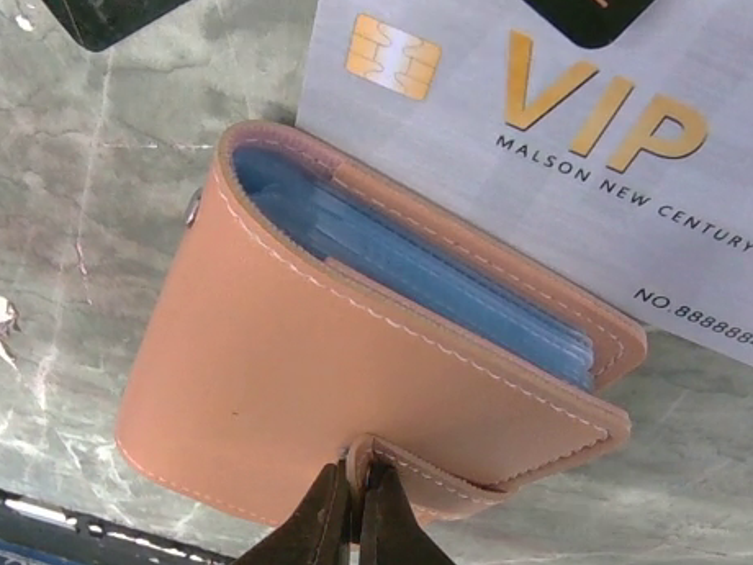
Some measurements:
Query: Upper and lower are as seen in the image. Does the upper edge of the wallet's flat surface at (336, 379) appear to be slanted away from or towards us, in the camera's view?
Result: Towards us.
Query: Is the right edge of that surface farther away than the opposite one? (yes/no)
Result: No.
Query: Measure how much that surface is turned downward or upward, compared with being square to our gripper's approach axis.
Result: 6° downward.
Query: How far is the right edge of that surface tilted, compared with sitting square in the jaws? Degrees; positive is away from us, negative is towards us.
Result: -14
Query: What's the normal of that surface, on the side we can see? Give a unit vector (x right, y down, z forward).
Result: (-0.26, 0.71, -0.65)
